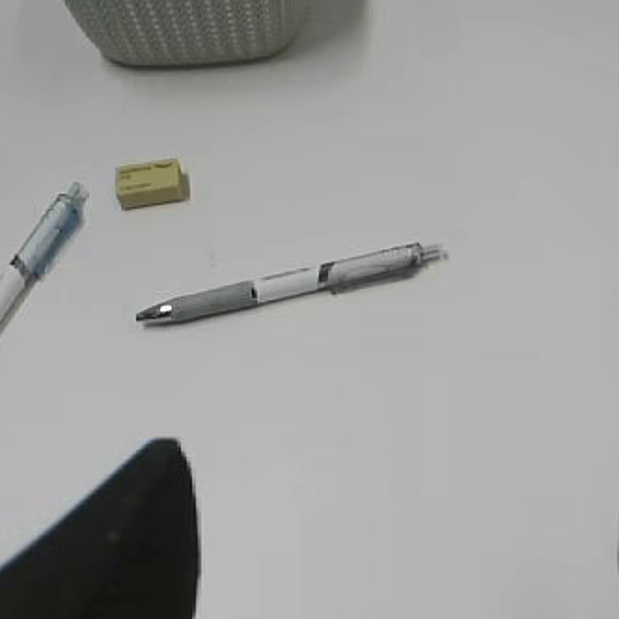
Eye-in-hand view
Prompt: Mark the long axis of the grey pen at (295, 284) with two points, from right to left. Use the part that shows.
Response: (445, 251) and (136, 319)

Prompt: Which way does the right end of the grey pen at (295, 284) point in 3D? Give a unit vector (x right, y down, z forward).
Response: x=0.97, y=-0.22, z=0.03

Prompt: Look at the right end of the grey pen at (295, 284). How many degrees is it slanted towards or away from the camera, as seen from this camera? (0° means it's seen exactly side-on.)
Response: Away from the camera by 1 degree

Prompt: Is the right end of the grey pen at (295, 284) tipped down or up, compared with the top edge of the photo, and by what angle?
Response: Up by 12 degrees

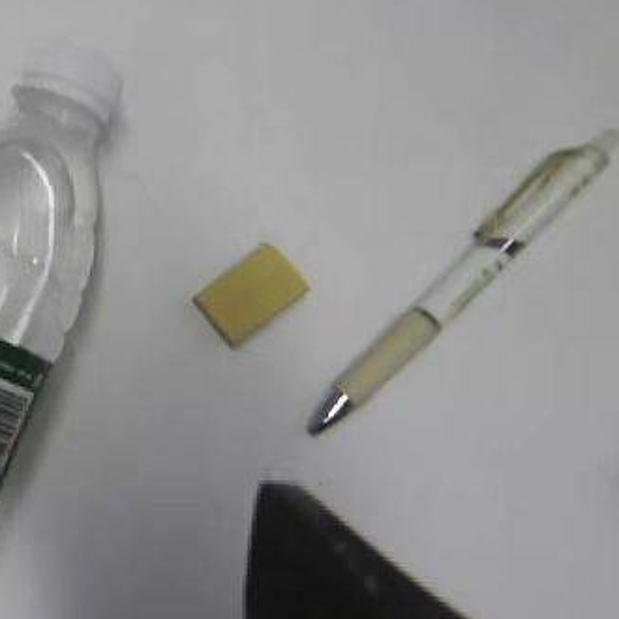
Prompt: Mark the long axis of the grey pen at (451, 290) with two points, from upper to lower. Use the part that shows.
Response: (610, 126) and (311, 433)

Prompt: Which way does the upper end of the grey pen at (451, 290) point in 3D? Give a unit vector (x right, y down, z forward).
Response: x=0.65, y=-0.70, z=0.29

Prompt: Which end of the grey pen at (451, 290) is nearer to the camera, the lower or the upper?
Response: The lower end

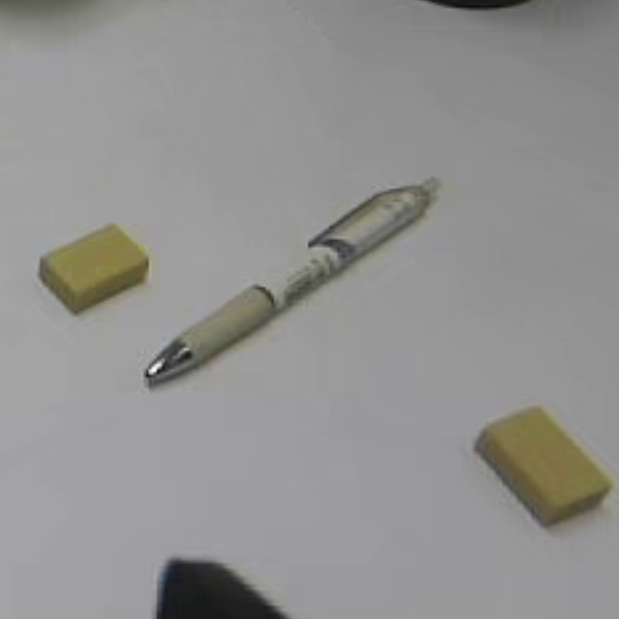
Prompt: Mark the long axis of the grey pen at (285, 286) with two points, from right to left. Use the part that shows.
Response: (436, 180) and (147, 383)

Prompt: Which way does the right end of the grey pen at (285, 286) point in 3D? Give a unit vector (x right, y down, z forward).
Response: x=0.61, y=-0.47, z=0.64

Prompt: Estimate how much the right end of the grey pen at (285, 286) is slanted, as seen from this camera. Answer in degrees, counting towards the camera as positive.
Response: -40

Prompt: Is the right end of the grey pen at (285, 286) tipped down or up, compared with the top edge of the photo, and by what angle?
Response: Up by 35 degrees

